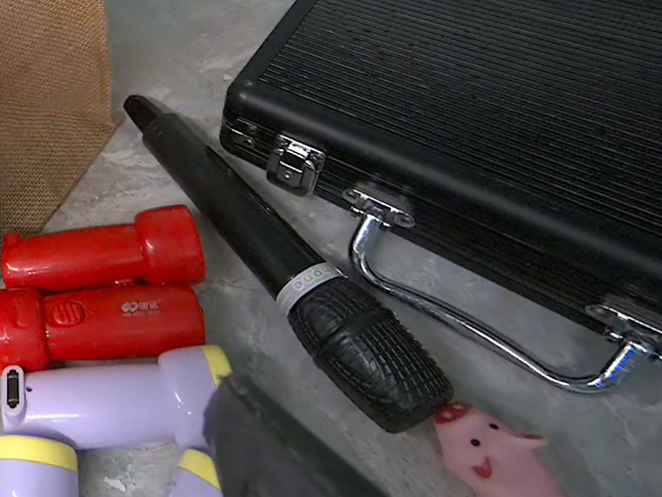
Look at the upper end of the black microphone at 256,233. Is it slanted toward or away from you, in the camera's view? away
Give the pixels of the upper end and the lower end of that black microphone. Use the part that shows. 130,95 and 428,420
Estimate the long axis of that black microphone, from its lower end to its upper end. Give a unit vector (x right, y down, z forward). x=-0.63, y=-0.70, z=0.35
